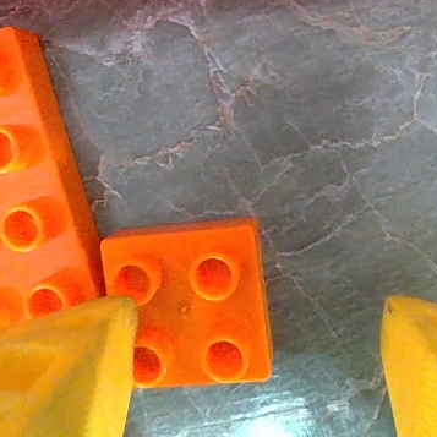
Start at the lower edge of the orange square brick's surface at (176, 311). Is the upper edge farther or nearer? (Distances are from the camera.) Nearer
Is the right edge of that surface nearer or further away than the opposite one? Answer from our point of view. Nearer
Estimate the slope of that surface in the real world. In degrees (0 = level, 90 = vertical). 1°
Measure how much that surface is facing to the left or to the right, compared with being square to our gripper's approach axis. Left by 6°
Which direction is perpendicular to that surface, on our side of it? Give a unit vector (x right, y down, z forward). (-0.18, 0.19, -0.97)
